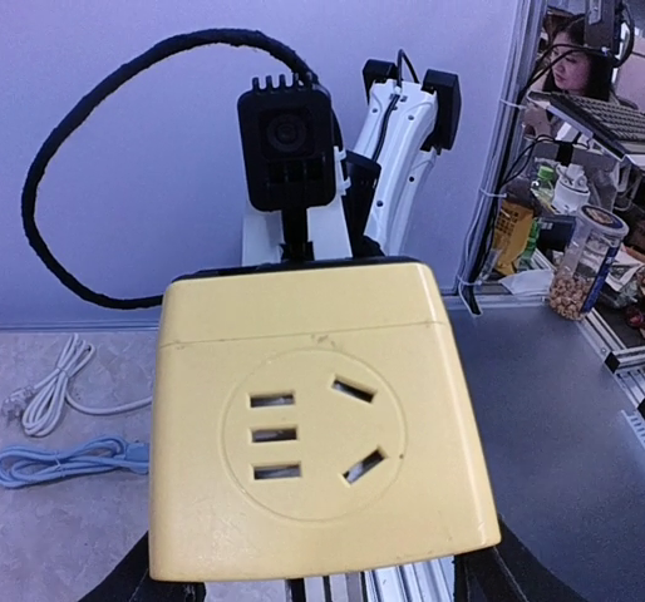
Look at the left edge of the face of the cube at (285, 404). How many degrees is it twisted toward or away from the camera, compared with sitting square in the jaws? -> Toward the camera by 2°.
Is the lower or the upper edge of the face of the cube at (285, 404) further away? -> The upper edge.
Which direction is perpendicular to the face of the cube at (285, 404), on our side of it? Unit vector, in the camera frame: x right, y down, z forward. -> [0.02, -0.52, -0.86]
